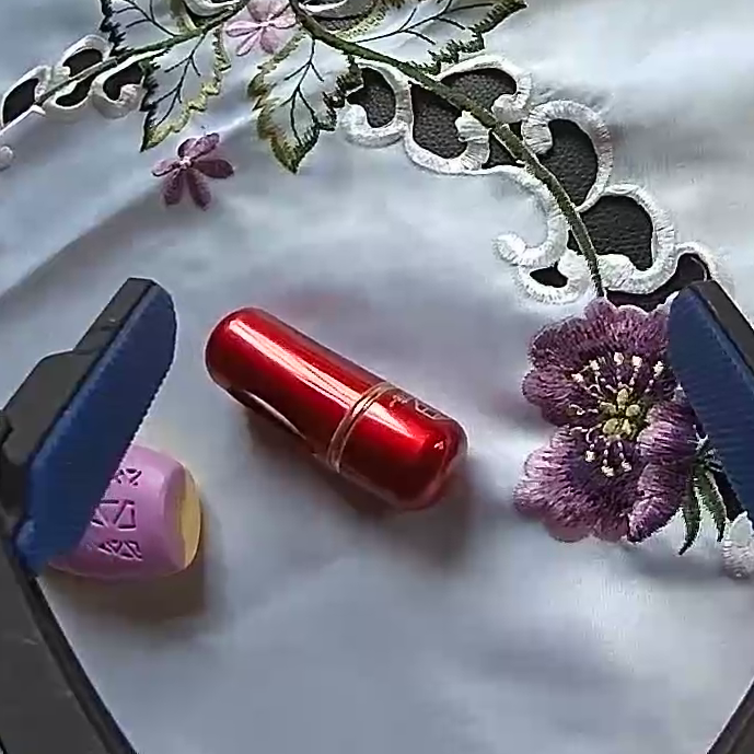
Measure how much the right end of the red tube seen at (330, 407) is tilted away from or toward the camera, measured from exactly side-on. 25° toward
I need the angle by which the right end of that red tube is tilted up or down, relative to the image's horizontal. 35° down
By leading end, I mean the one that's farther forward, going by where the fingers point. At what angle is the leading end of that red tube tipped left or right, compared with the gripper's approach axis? 55° left
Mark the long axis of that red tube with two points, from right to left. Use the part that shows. (449, 483) and (217, 323)
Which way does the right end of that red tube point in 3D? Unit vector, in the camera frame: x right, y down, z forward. x=0.78, y=0.50, z=-0.38
